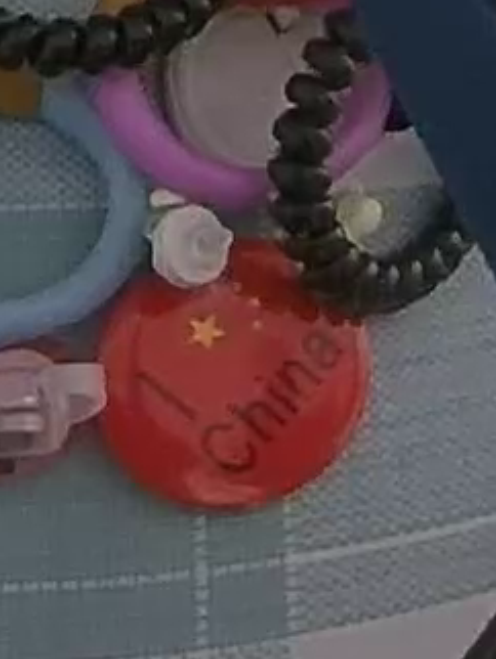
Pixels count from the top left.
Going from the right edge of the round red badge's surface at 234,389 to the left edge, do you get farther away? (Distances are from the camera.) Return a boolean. False
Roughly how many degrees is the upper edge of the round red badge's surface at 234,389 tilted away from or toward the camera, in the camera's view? Away from the camera by 8°.
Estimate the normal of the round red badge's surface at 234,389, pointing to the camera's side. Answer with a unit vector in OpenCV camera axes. [0.33, -0.17, -0.93]
